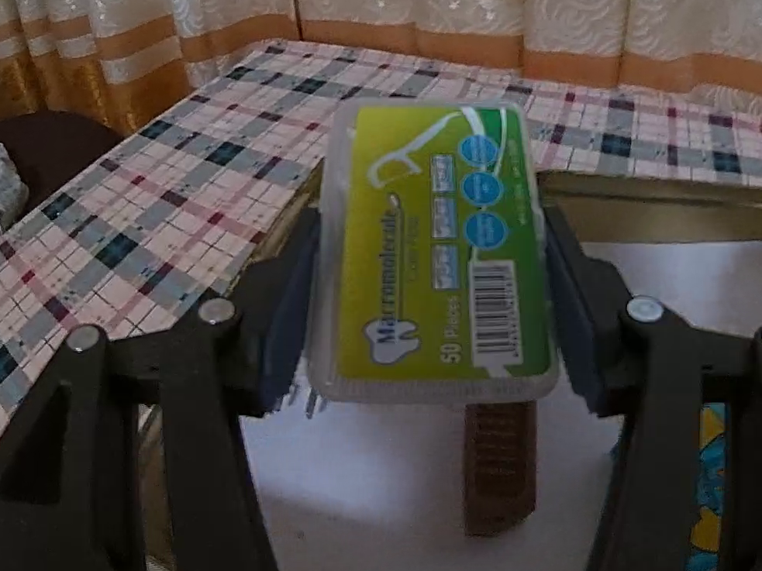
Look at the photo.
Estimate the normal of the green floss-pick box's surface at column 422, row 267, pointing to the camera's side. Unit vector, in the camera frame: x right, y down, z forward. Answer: (-0.03, -0.29, -0.96)
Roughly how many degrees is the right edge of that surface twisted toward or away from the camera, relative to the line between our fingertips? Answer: 2 degrees away from the camera
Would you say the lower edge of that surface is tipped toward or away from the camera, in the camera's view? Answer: toward the camera
